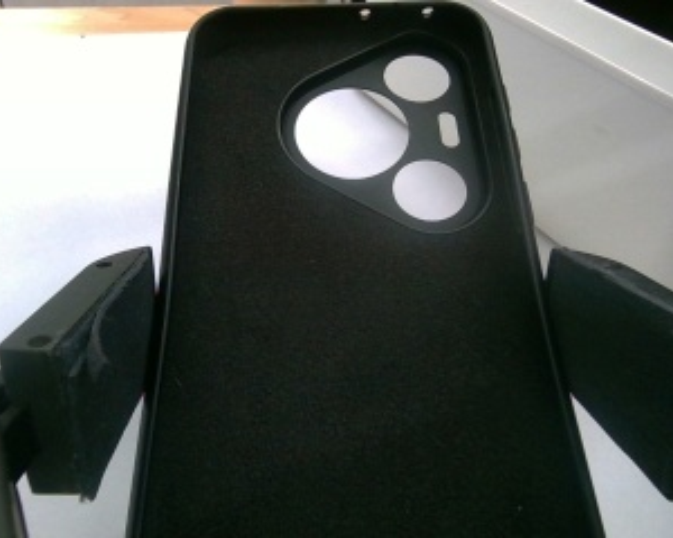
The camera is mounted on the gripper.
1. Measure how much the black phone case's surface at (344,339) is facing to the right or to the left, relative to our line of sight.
5° right
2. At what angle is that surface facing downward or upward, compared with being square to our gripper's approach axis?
43° up
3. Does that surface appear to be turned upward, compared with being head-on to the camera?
yep
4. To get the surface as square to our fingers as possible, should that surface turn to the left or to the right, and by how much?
turn it 1° right
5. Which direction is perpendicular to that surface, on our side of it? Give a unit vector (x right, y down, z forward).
x=0.06, y=-0.43, z=-0.90
